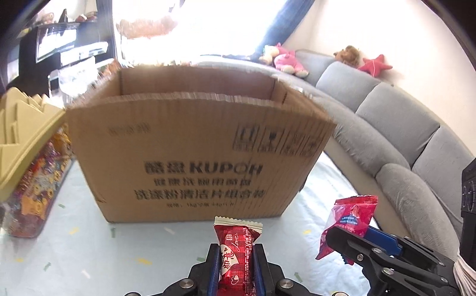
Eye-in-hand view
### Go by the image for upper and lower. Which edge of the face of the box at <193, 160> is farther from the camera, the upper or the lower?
the lower edge

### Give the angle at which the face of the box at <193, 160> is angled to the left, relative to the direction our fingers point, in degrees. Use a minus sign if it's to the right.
-13

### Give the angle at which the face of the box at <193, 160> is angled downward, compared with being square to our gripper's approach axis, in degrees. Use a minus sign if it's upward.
38

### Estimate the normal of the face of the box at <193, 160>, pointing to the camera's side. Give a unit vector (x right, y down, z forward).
[0.19, 0.58, -0.79]

